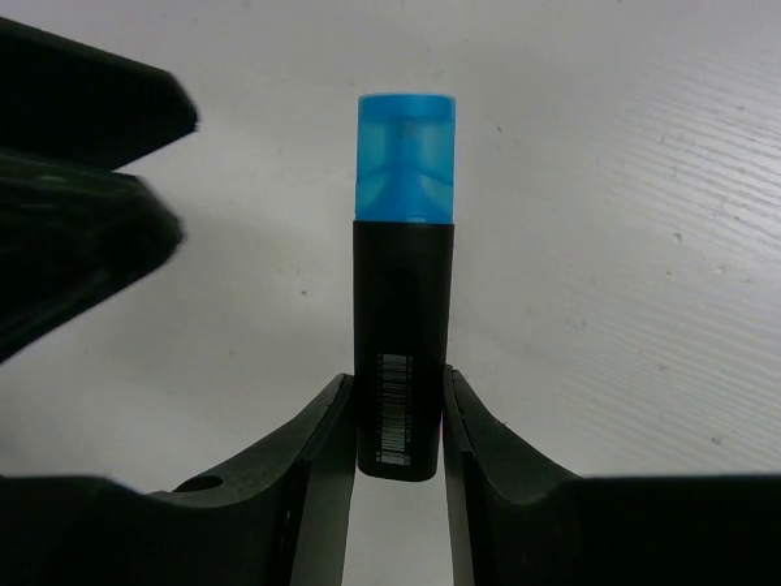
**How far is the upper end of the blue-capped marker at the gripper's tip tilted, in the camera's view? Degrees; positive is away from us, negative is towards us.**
-8

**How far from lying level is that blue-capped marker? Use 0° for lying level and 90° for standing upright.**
6 degrees.

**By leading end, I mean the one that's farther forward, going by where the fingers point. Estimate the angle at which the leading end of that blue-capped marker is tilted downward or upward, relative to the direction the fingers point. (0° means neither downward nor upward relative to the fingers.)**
50 degrees upward.

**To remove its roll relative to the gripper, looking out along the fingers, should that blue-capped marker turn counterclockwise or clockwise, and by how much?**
Turn it 2 degrees counterclockwise.

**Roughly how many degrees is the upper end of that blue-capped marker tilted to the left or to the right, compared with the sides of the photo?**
0 degrees.

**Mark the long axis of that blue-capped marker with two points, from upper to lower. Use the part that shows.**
(400, 93) and (398, 479)

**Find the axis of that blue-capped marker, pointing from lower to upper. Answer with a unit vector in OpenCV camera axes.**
[0.00, -0.99, -0.13]

